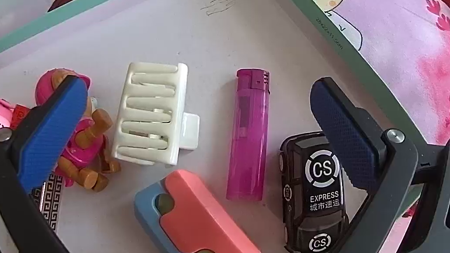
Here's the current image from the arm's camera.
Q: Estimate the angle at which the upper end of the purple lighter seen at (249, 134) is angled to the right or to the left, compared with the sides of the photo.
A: To the right by 6 degrees.
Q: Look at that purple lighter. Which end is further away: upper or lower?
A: The upper end.
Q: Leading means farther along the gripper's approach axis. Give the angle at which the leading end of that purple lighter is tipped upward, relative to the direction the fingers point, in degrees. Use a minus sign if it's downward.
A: 38
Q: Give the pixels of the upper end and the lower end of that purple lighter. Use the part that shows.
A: (255, 68) and (241, 200)
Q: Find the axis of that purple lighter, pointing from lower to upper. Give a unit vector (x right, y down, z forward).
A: (0.11, -0.97, 0.19)
